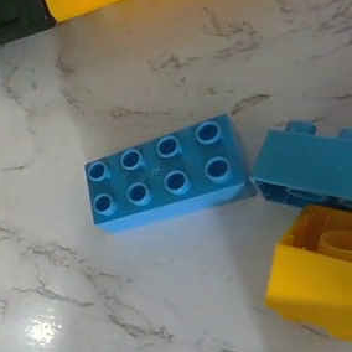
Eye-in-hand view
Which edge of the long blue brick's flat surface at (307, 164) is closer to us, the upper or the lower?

The lower edge

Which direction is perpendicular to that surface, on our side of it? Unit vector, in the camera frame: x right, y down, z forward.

[-0.29, -0.31, -0.91]

